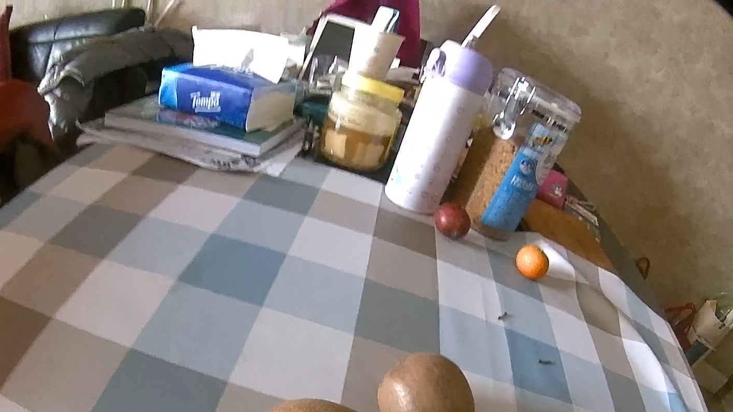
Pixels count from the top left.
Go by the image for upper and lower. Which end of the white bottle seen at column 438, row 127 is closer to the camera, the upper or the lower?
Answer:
upper
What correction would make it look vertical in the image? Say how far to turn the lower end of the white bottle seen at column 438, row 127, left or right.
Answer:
turn it 20 degrees right
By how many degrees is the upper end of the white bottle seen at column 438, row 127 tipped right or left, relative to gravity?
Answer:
1 degree left
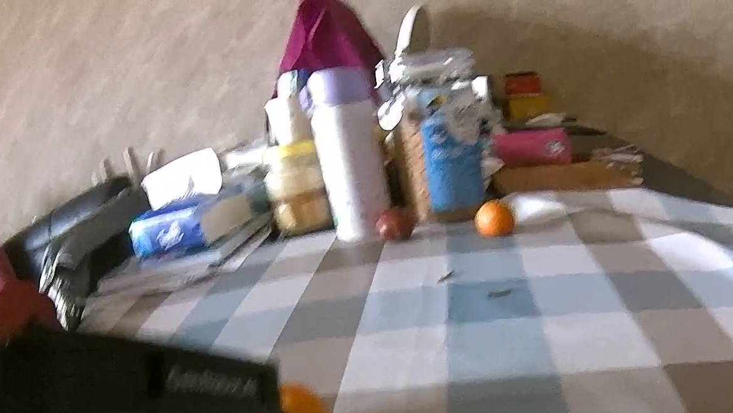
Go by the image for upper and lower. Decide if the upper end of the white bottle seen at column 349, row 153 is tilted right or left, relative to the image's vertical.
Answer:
left
